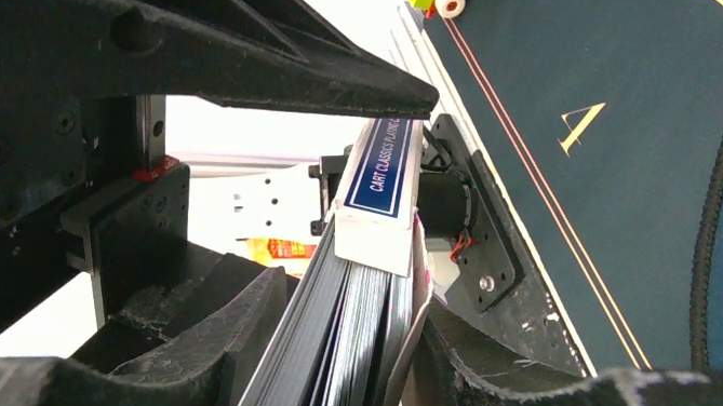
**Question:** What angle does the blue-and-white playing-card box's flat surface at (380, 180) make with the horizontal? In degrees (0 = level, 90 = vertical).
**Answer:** 82 deg.

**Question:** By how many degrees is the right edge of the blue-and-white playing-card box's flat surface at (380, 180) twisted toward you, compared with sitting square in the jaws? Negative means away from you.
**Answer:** -2

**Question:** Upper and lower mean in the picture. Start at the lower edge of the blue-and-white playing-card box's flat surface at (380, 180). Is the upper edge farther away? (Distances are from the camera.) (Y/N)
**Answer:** Y

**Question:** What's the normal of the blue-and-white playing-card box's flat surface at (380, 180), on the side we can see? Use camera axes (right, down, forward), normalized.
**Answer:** x=0.07, y=-0.78, z=-0.63

